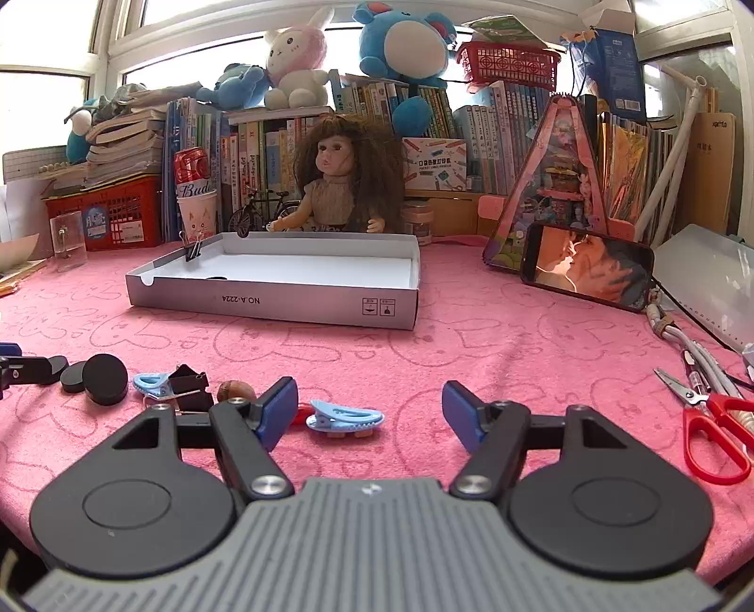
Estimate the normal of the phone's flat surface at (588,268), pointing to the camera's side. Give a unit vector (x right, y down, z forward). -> [-0.58, -0.04, -0.81]
